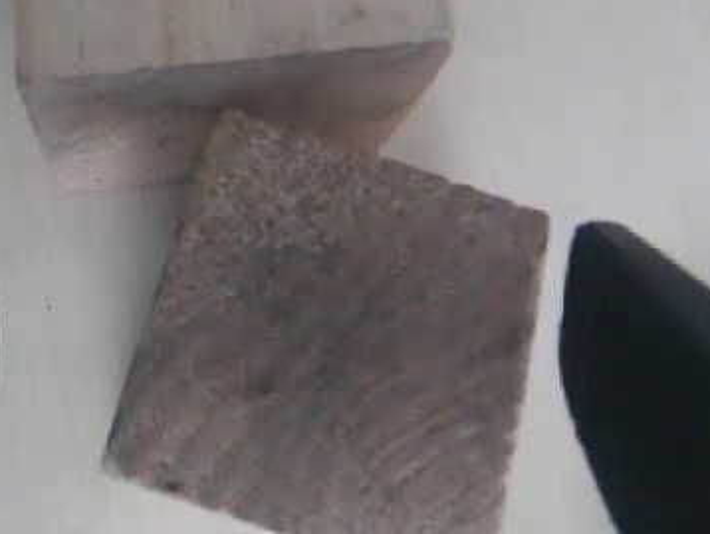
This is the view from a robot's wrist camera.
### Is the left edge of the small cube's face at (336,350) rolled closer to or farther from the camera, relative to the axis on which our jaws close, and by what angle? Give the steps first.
Normal (right, down, forward): [0.09, -0.22, -0.97]
Line between the fingertips: [0.99, 0.01, 0.10]
Result: 0 degrees

